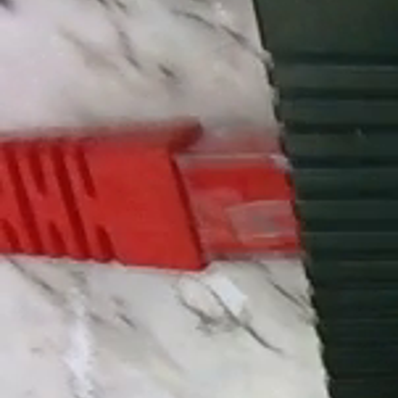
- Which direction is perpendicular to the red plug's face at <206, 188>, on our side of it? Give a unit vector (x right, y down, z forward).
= x=-0.38, y=0.36, z=-0.85
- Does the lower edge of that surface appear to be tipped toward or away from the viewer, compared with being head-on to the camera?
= away
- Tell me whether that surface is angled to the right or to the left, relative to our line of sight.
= left
